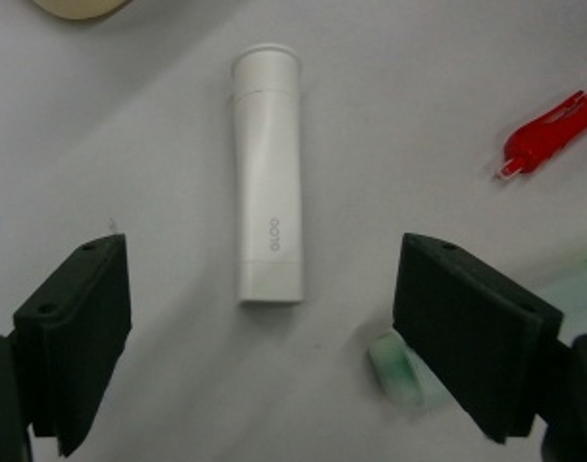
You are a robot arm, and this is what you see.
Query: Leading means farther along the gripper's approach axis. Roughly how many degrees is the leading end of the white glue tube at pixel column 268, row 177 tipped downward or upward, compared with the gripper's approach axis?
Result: Up by 56 degrees.
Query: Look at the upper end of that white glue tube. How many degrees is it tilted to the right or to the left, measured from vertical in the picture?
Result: Left by 2 degrees.
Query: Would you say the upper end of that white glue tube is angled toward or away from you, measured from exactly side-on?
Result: Away.
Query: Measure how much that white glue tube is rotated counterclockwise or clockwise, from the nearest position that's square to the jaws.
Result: 0 degrees.
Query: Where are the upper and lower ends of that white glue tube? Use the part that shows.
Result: column 264, row 44 and column 272, row 301
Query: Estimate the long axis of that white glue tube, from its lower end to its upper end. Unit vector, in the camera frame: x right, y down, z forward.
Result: x=-0.05, y=-0.96, z=0.29
